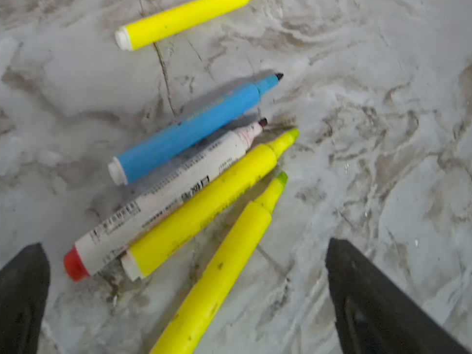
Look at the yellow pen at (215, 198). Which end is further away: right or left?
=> the right end
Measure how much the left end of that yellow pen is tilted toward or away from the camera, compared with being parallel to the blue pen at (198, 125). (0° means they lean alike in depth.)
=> away from the camera by 1°
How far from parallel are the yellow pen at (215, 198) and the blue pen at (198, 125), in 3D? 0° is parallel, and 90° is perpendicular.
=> 4°
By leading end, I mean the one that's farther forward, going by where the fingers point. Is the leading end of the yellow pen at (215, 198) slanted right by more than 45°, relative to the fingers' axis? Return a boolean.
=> true
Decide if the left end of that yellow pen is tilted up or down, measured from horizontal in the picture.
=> down
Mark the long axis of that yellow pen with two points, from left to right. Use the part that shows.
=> (125, 273) and (297, 130)
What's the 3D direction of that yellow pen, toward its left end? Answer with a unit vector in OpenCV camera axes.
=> (-0.75, 0.57, -0.34)
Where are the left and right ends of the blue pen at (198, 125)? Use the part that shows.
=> (112, 178) and (282, 74)
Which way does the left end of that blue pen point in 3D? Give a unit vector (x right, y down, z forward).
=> (-0.78, 0.51, -0.36)
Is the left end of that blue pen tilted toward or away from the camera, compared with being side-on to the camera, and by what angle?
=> toward the camera by 21°
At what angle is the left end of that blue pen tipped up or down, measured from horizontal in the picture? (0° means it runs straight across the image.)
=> down by 31°
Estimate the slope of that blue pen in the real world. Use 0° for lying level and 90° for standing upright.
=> 0°
